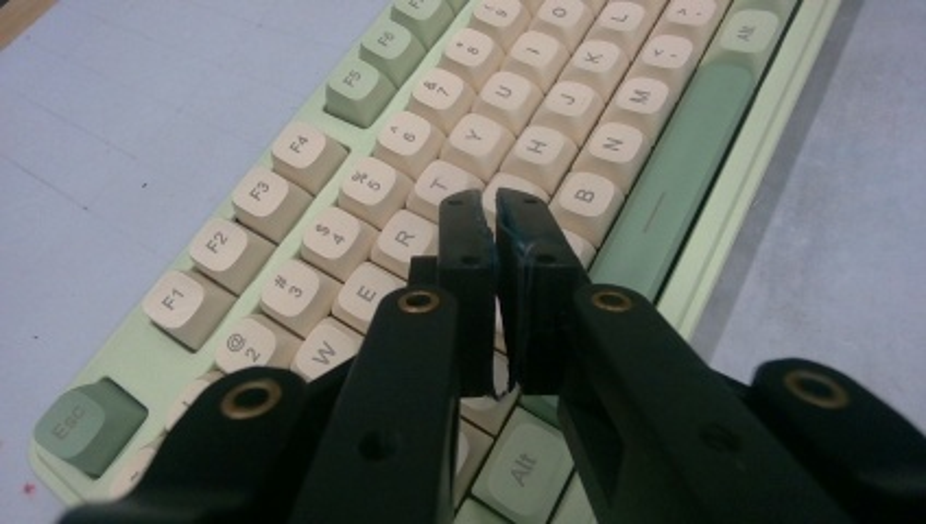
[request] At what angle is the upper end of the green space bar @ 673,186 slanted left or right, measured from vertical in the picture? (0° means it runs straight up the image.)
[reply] 27 deg right.
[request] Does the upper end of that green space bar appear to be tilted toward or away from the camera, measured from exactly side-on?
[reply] Away from the camera.
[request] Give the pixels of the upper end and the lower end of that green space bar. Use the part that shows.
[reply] 735,64 and 619,292
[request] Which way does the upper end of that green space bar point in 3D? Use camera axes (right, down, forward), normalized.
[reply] (0.52, -0.81, 0.27)
